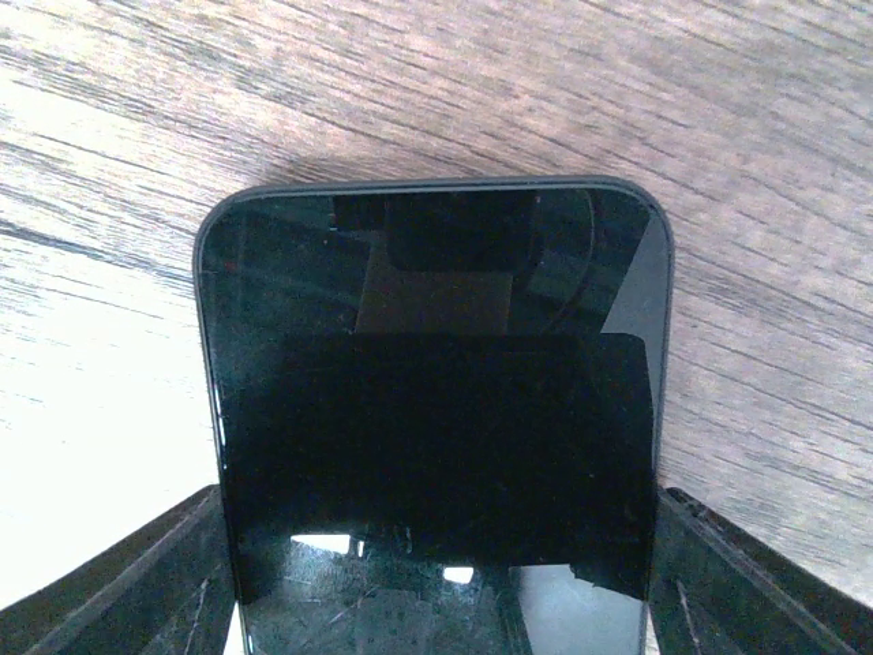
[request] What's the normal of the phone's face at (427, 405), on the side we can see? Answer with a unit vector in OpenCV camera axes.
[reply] [0.01, 0.18, -0.98]
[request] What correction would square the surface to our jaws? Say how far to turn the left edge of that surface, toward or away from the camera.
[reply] Turn it away from the camera by 1°
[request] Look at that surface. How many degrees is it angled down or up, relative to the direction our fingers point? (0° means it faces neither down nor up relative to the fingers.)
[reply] Up by 14°
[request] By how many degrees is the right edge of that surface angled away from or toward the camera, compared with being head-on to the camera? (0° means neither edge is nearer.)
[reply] 0°
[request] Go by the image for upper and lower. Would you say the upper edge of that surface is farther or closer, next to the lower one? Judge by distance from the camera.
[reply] Closer
